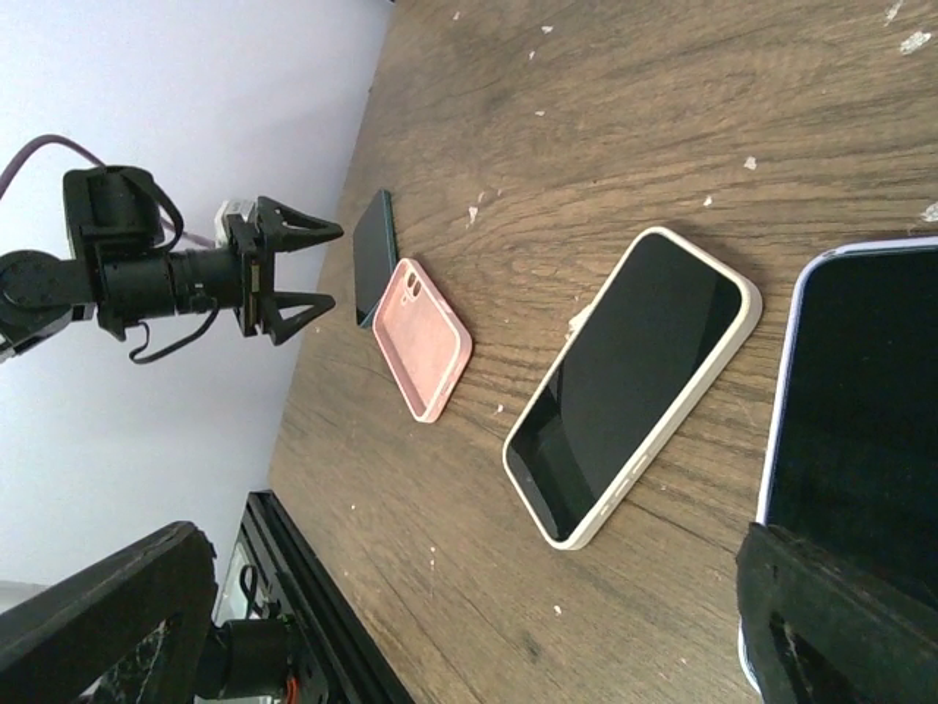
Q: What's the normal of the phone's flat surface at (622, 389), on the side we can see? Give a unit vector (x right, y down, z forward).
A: (-0.81, -0.22, -0.54)
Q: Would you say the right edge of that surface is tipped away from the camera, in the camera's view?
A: no
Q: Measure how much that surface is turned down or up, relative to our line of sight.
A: up by 13 deg
